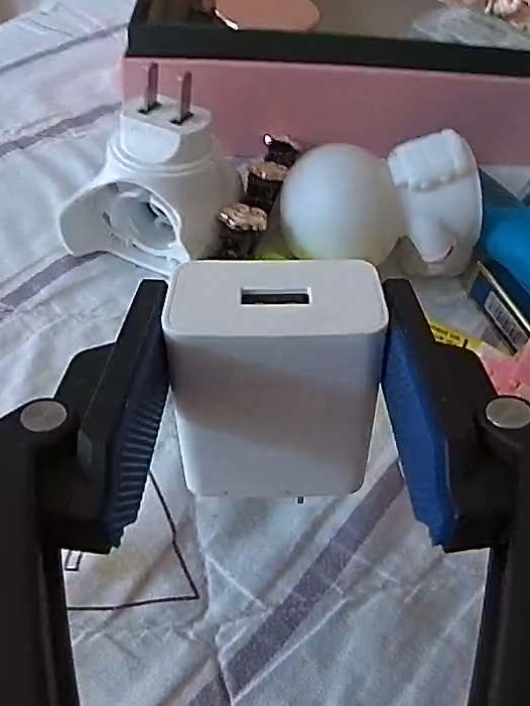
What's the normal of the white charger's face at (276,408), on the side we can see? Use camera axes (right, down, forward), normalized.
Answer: x=0.01, y=0.62, z=-0.78
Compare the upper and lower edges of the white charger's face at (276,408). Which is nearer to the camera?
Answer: upper
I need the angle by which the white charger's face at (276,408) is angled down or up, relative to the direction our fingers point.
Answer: down by 3°
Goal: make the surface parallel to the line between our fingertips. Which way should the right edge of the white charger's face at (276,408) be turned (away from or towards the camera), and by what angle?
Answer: 0°
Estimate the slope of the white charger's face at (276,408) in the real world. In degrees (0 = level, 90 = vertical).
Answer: 73°
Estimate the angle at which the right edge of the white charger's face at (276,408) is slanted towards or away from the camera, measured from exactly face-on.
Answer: away by 2°
